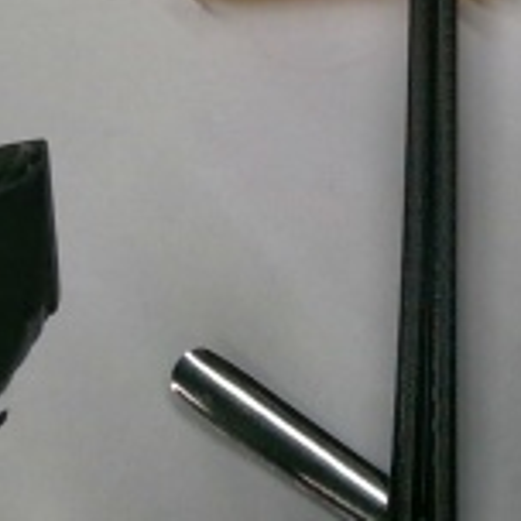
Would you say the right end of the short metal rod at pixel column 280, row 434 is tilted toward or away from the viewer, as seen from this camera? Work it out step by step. Ends: right column 391, row 507; left column 174, row 365
Axis, left to right (right, down, forward): [0.80, 0.44, -0.40]
Result: Toward.
